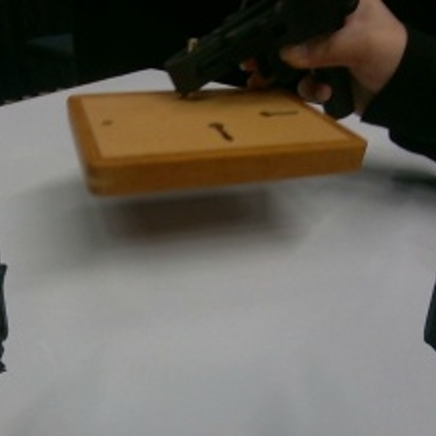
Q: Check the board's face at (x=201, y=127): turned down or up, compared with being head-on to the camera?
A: up
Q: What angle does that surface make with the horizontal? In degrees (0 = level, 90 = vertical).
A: 2°
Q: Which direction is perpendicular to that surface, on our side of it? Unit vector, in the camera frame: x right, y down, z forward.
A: [0.08, -0.84, -0.54]
